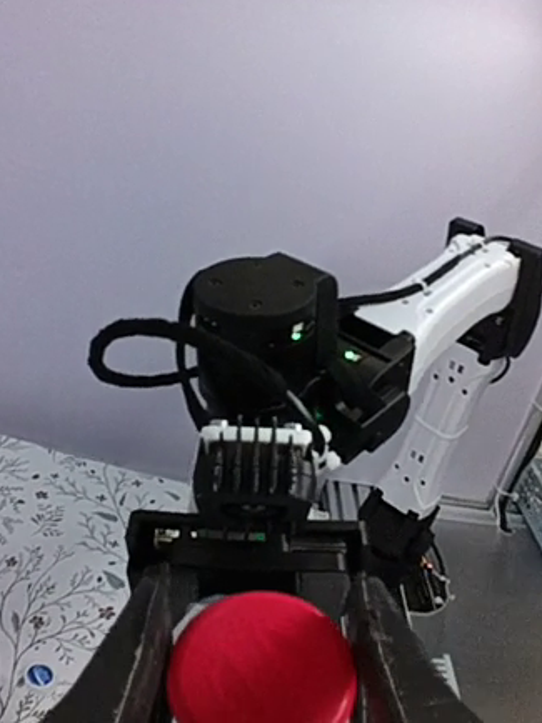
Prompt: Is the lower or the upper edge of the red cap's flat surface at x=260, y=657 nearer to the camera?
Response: lower

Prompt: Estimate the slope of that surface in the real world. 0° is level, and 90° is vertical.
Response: 21°

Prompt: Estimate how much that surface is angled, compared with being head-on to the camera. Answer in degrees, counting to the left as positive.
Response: -4

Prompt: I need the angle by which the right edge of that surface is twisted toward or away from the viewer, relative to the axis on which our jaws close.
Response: away by 4°

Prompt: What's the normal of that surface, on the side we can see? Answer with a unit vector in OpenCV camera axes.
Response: x=0.07, y=-0.72, z=-0.69

